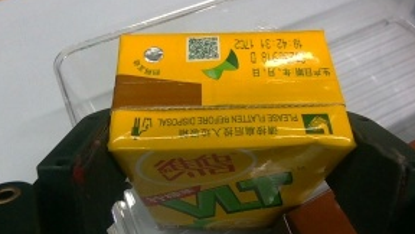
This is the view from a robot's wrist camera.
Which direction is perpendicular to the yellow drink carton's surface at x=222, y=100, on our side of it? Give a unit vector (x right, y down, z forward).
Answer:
(0.03, -0.44, -0.90)
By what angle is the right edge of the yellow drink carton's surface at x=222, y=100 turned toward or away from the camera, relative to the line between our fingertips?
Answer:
1 deg toward
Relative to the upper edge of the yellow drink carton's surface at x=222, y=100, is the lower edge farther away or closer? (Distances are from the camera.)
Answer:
Closer
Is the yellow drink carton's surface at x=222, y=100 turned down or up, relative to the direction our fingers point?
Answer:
Up
